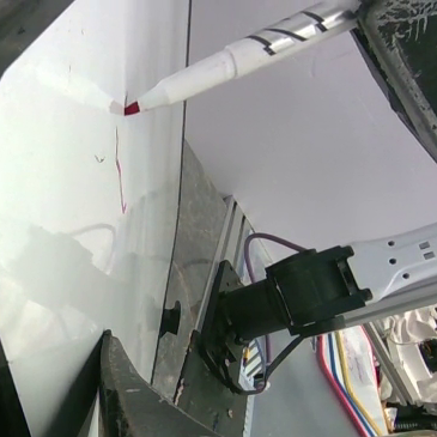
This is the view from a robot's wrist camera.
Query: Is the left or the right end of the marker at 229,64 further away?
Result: the right end
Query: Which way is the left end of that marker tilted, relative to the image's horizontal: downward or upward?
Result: downward
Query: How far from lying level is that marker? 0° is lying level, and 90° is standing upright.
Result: 66 degrees
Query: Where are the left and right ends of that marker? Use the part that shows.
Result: 124,111 and 359,6
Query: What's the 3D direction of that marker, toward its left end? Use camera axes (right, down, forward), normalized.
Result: [-0.93, 0.34, -0.10]
